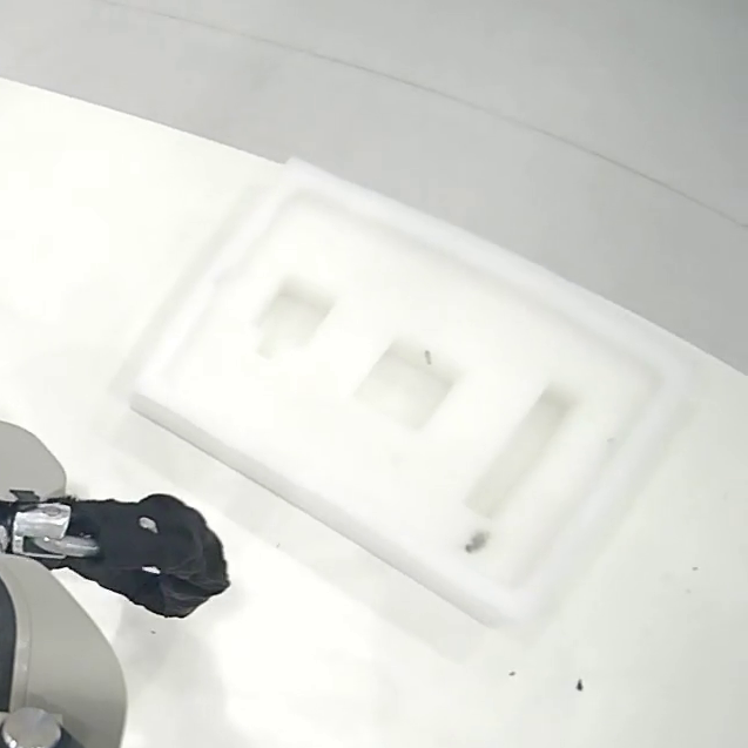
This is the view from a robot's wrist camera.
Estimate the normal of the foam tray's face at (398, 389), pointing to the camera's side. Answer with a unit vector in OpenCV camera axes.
(0.27, -0.40, -0.88)
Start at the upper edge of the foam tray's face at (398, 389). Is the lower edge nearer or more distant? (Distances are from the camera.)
Nearer.
